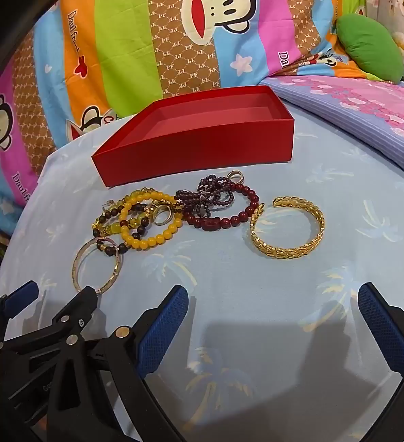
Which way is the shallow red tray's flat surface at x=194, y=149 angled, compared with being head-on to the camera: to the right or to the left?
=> to the left
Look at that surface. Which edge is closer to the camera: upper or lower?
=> the upper edge
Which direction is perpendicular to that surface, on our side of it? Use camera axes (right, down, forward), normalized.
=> [-0.09, 0.75, -0.66]
